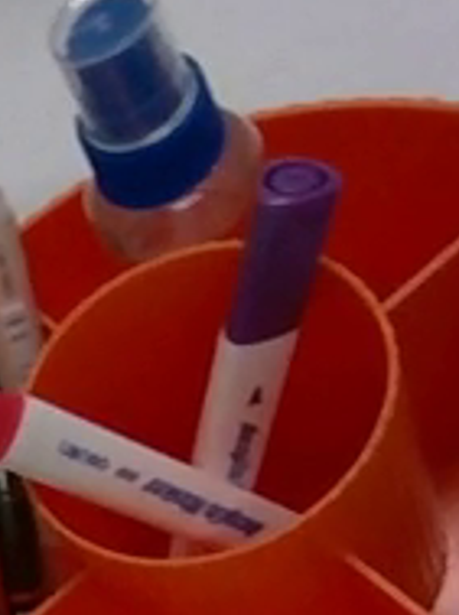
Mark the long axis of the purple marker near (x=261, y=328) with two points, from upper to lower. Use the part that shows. (x=312, y=161) and (x=216, y=482)
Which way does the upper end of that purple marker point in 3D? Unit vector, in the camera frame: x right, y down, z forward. (0.13, -0.76, -0.64)
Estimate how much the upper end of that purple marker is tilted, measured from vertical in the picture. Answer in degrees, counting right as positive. 17
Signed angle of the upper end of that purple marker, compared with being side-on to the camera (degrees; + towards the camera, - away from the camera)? 41
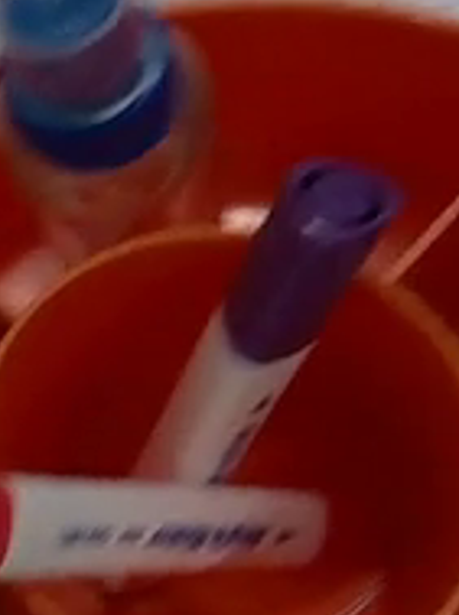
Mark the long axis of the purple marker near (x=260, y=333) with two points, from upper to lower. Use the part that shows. (x=356, y=165) and (x=169, y=493)
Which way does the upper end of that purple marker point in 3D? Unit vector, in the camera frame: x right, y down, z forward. (0.26, -0.57, -0.78)
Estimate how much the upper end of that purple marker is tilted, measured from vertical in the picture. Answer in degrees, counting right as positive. 30
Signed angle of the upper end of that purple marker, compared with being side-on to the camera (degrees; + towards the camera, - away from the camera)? 53
